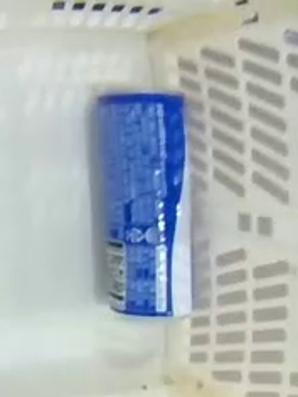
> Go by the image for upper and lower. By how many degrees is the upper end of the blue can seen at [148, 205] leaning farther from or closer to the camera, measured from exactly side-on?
5° closer.
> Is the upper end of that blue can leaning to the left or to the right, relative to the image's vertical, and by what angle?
5° left.
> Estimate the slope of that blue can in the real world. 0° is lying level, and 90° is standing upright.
0°.
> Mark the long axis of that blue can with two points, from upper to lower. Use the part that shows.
[135, 93] and [154, 316]
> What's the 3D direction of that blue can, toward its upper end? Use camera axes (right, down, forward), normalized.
(-0.06, -1.00, -0.08)
